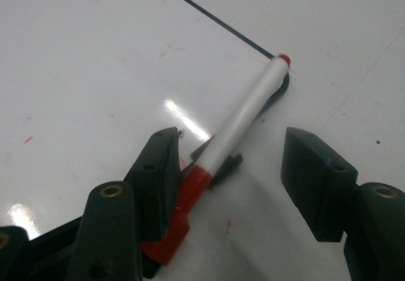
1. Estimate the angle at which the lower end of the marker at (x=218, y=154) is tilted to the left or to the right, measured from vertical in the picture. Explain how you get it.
Ends: lower (x=151, y=258); upper (x=283, y=54)
Result: 33° left
